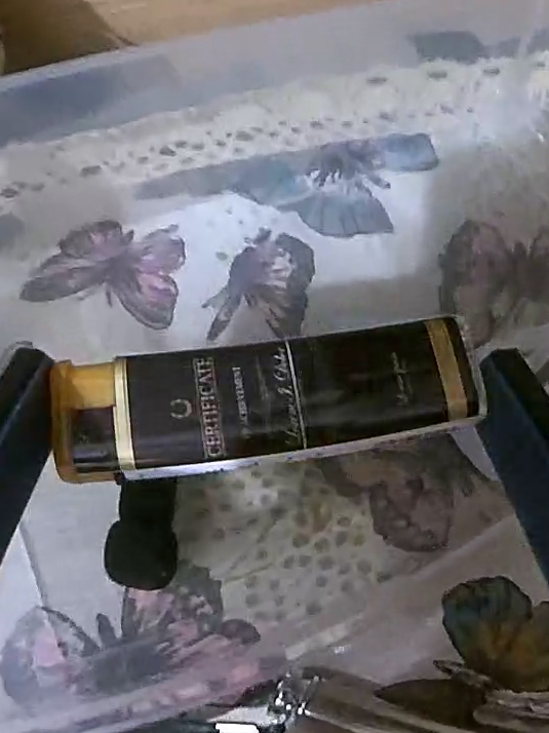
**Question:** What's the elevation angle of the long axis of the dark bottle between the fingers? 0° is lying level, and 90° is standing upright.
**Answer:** 4 degrees.

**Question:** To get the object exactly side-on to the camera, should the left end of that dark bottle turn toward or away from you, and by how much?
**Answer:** Turn it away from me by 4 degrees.

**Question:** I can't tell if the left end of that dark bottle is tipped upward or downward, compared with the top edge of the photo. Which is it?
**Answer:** Downward.

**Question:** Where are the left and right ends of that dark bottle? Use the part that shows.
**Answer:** (46, 428) and (479, 365)

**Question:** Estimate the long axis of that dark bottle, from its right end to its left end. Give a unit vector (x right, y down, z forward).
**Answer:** [-0.99, 0.15, -0.08]

